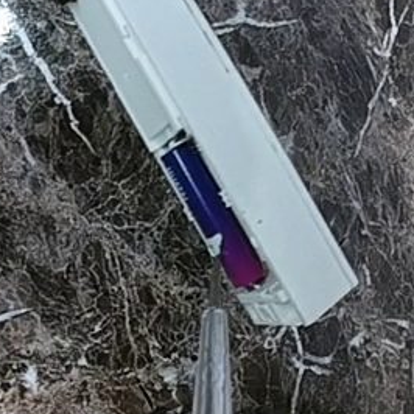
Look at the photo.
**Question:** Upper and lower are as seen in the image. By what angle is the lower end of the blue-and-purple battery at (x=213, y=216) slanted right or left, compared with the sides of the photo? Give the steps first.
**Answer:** Ends: lower (x=255, y=286); upper (x=172, y=146)
Result: Right by 30 degrees

